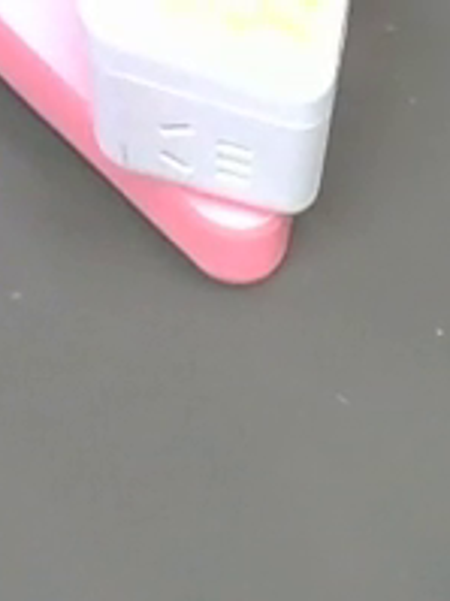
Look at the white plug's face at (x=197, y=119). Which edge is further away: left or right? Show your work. Normal (right, down, forward): x=-0.24, y=0.84, z=-0.49
Result: Left.
